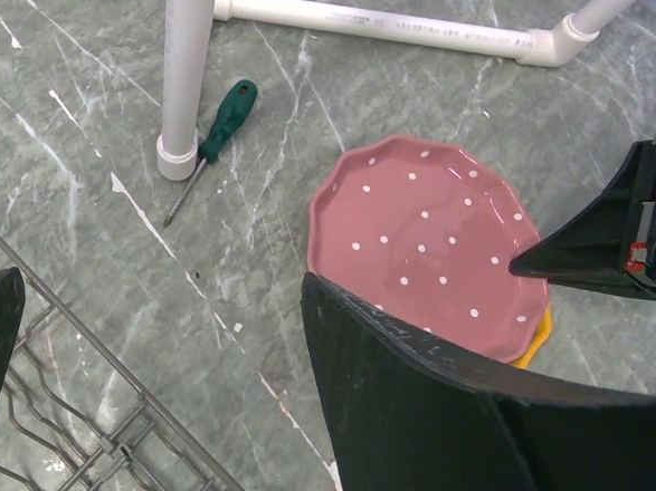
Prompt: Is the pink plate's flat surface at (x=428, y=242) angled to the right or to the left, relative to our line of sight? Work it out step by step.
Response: Normal (right, down, forward): [0.38, -0.23, -0.90]
Result: To the right

